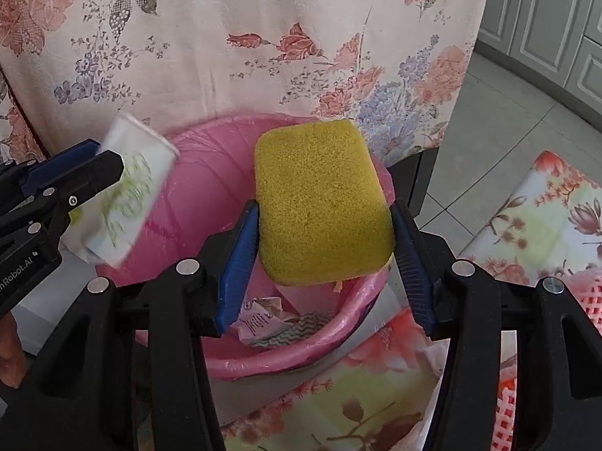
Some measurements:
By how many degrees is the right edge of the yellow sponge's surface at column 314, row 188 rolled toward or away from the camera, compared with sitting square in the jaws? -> Toward by 3 degrees
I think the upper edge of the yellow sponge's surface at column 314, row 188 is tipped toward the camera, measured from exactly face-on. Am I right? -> No
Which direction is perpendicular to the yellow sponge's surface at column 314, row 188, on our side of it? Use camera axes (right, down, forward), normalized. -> [-0.11, -0.34, -0.93]
